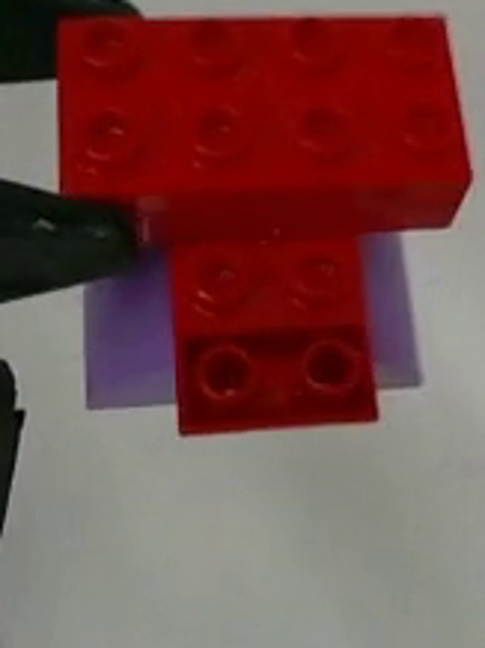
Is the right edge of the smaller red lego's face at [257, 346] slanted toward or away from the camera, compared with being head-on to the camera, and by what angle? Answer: Away by 5 degrees.
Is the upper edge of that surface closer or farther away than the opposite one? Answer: Farther away.
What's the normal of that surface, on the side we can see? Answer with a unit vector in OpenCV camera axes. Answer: x=0.08, y=-0.22, z=-0.97
